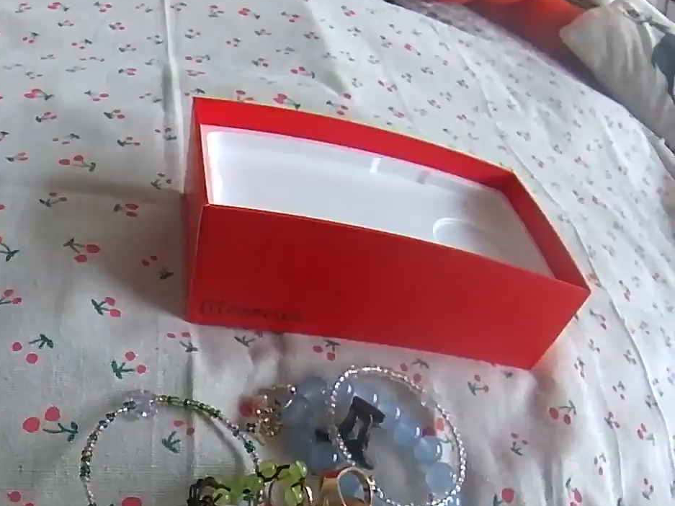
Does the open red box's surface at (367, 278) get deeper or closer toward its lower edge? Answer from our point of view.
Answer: Deeper.
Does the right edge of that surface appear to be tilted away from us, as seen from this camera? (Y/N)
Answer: Y
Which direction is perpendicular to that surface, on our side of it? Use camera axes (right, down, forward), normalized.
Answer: (0.18, 0.62, -0.76)
